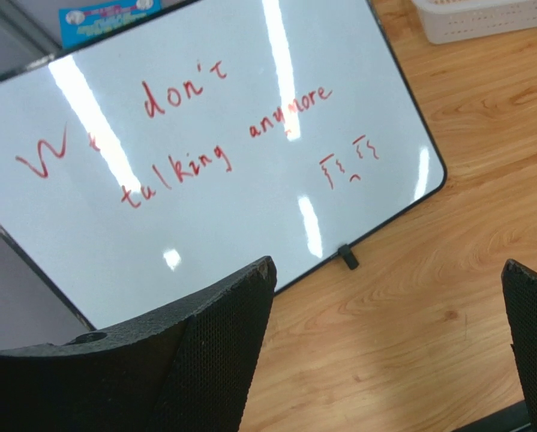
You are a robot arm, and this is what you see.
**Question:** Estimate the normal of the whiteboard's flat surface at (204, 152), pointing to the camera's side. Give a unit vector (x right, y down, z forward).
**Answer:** x=0.08, y=0.14, z=-0.99

